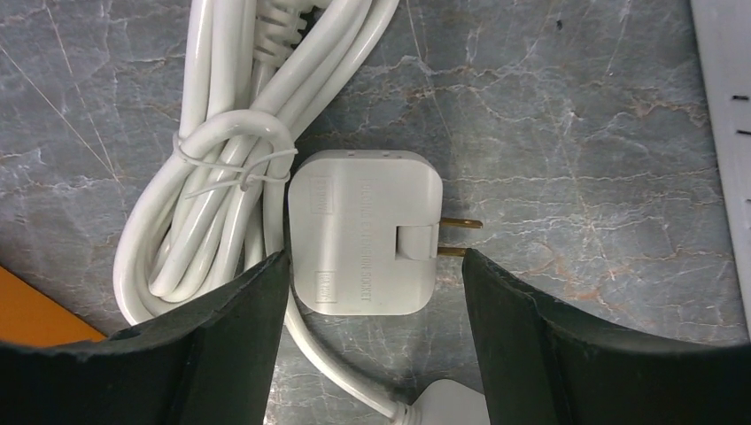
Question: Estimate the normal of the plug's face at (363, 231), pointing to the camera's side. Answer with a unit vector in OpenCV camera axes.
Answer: x=0.01, y=0.33, z=-0.94

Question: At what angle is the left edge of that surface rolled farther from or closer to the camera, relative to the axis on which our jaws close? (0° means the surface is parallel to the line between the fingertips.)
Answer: 1° closer to the camera

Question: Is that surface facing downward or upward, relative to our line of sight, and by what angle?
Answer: 22° downward

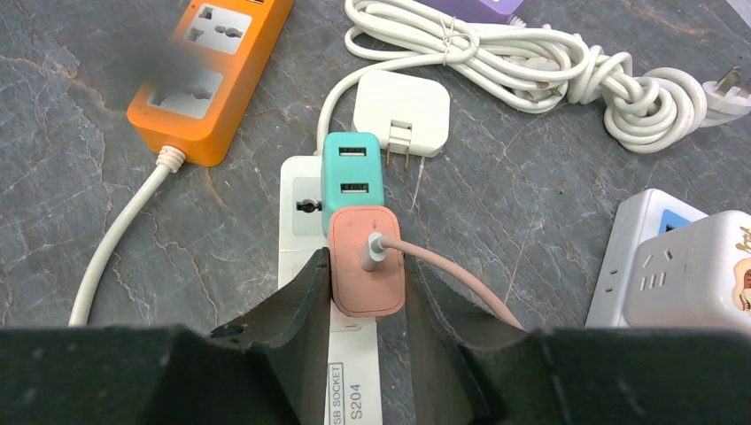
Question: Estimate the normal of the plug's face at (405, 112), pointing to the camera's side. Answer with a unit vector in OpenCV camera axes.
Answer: x=0.14, y=-0.30, z=-0.94

